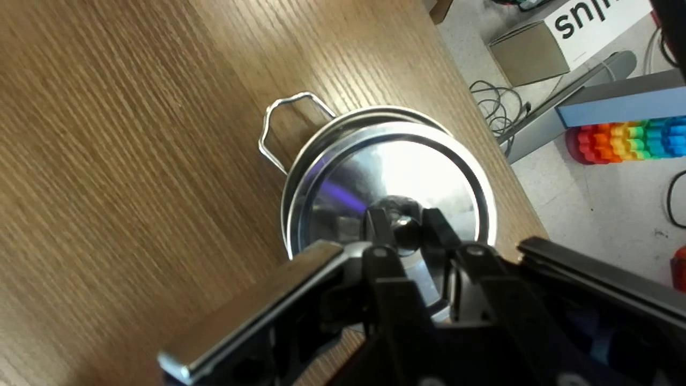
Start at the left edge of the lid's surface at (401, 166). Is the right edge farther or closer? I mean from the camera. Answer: Farther.
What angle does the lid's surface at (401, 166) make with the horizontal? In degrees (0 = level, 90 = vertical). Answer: 11°.
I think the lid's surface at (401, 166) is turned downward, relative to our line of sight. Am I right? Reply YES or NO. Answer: YES
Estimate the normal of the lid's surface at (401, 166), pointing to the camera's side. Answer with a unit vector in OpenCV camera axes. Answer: x=0.10, y=0.22, z=-0.97
